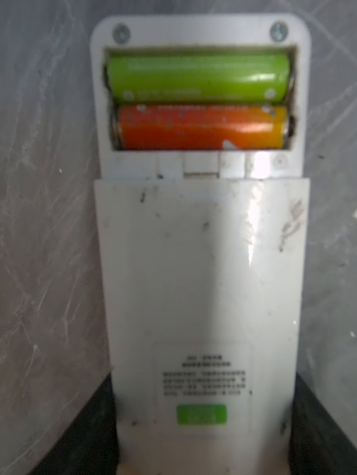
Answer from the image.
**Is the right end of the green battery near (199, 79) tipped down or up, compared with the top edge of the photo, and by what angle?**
0 degrees

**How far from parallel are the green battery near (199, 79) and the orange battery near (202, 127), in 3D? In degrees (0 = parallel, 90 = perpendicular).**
1 degree

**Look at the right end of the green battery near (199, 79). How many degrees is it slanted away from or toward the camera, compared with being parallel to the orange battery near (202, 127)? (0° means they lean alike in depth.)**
Toward by 1 degree

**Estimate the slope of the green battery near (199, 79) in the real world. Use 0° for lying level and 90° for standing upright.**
20 degrees

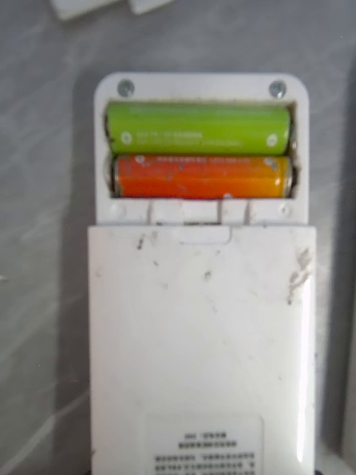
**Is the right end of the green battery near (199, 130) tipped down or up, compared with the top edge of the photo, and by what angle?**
0 degrees

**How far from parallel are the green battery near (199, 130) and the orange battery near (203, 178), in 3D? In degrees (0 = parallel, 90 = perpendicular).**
2 degrees

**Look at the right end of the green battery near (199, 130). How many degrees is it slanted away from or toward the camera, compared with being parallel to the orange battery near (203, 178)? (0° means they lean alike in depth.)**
Away by 2 degrees

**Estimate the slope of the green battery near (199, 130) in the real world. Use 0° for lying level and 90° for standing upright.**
6 degrees

